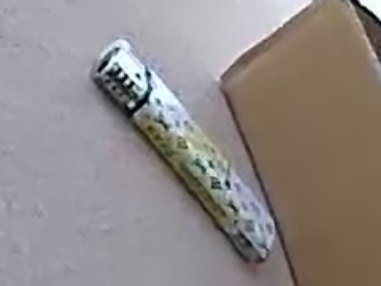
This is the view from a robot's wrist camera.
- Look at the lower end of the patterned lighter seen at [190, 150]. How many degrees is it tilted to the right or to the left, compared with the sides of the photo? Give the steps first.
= Ends: lower [271, 253]; upper [103, 51]
Result: right by 40°
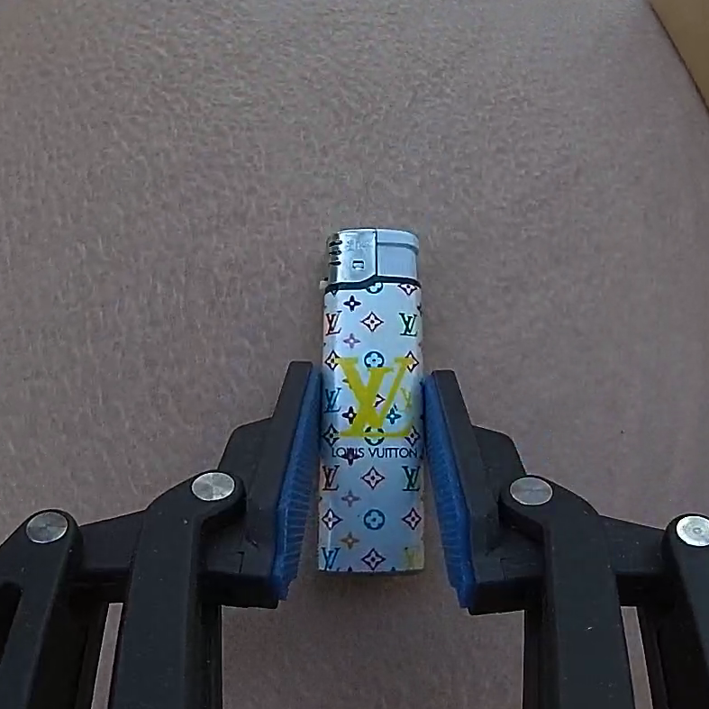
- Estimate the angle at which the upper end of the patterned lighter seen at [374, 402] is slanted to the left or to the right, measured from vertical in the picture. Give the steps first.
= Ends: upper [378, 229]; lower [370, 573]
Result: right by 1°
